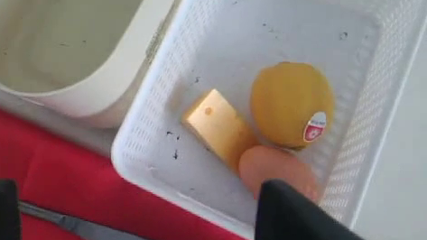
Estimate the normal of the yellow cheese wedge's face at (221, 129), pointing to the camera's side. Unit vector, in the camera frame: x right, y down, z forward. (0.44, 0.13, -0.89)
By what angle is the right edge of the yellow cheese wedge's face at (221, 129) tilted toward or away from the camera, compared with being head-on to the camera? Away by 28 deg.
